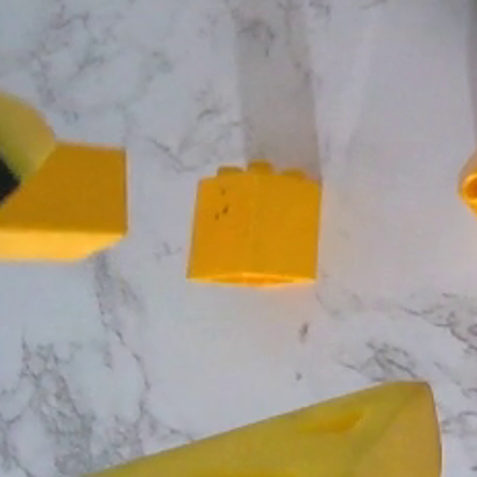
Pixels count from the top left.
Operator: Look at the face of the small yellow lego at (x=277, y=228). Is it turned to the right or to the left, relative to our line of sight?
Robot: To the right.
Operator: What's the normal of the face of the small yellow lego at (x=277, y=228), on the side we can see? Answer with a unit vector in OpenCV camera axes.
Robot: x=0.60, y=-0.03, z=-0.80
